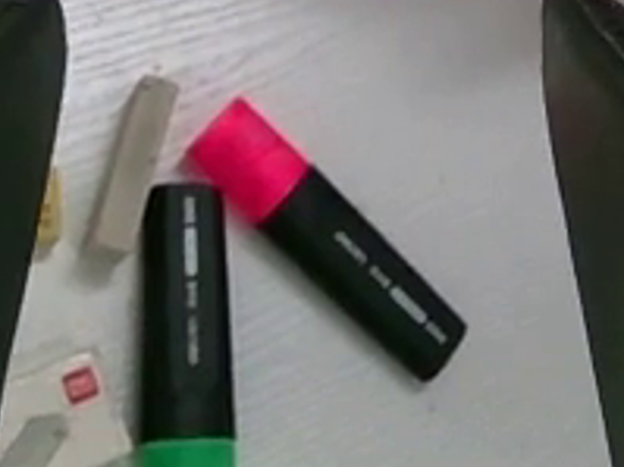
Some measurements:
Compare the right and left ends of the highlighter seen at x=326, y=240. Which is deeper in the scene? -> The right end.
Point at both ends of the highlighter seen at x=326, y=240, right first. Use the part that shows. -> x=448, y=362 and x=210, y=124
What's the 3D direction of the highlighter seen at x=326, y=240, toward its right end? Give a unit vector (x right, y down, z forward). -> x=0.71, y=0.69, z=0.16
